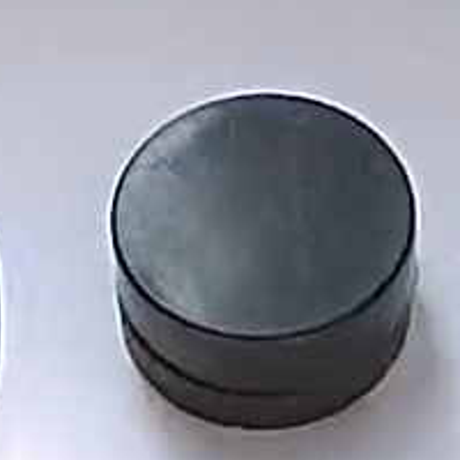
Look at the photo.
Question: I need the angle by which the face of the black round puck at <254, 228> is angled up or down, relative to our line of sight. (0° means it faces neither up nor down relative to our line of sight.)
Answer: up by 30°

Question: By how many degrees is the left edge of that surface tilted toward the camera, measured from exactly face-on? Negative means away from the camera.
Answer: -3

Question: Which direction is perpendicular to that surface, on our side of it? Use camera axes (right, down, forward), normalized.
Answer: [-0.06, -0.50, -0.86]

